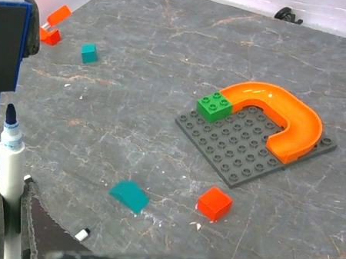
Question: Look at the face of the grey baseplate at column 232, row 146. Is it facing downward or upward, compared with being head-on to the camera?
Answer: Up.

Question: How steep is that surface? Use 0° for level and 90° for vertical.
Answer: 1 deg.

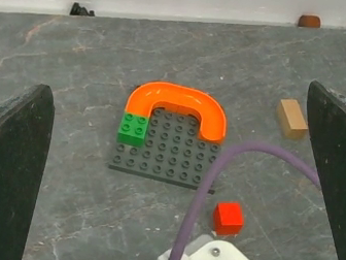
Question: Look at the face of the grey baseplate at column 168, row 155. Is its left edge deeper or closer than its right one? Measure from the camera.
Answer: Closer.

